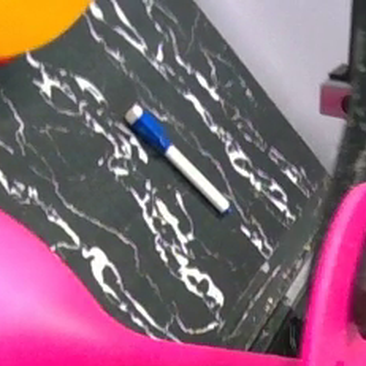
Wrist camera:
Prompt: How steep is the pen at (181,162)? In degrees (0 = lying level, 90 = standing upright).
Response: 2 degrees

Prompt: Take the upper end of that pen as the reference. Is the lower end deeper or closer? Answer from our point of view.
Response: deeper

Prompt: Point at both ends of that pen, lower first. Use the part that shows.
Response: (229,212) and (129,109)

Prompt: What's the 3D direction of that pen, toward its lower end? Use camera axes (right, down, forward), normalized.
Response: [0.70, 0.69, 0.18]

